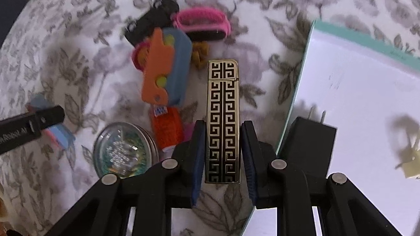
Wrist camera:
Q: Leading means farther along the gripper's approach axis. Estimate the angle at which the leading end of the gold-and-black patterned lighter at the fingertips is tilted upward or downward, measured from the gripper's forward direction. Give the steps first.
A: Ends: upper (223, 59); lower (222, 183)
Axis, lower to upper (right, down, forward): x=0.03, y=-0.95, z=0.30
Fingers: x=0.05, y=-0.46, z=0.89
Result: 45 degrees up
